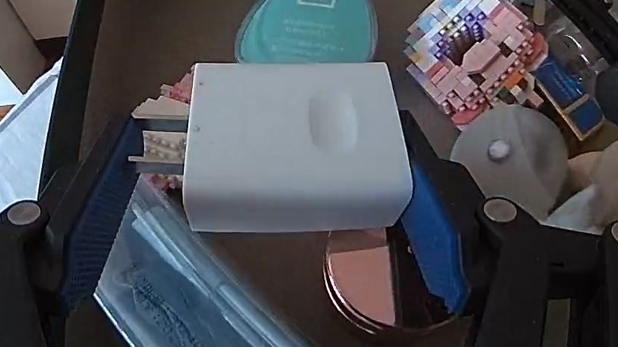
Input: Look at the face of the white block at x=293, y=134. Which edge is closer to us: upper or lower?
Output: lower
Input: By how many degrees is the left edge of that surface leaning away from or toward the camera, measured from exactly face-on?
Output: toward by 6°
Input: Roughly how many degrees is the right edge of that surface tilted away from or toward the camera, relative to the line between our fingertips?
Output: away by 1°
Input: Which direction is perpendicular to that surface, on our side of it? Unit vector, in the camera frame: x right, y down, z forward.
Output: (0.12, -0.41, -0.90)
